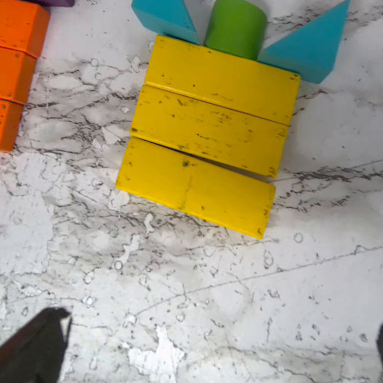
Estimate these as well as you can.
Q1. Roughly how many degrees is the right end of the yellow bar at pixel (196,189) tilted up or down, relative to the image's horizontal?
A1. 21° down

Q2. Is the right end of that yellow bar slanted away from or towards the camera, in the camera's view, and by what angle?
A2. 6° towards the camera

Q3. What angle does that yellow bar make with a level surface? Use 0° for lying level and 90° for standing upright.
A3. 1°

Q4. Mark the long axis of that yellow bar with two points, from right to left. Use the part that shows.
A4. (269,216) and (121,161)

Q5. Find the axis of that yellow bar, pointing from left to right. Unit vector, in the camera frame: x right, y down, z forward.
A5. [0.94, 0.33, -0.11]

